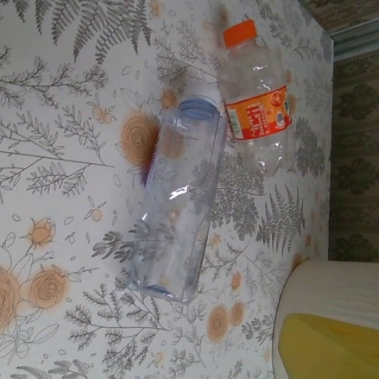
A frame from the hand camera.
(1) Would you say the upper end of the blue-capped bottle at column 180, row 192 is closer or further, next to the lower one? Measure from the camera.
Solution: further
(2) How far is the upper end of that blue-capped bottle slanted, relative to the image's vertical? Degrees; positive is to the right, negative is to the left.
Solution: 12
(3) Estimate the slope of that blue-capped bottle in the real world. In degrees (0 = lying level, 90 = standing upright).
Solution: 0 degrees
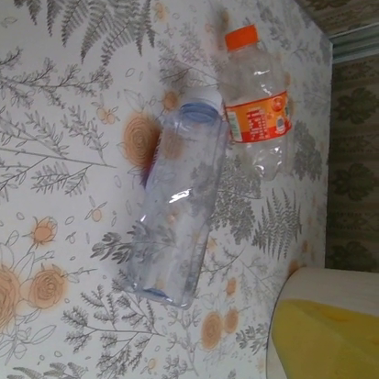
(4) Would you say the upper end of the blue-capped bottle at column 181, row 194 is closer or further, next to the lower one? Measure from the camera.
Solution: further
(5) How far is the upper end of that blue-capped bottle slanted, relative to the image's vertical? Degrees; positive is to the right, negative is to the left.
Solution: 13
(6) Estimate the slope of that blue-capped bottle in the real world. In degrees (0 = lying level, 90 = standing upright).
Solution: 2 degrees
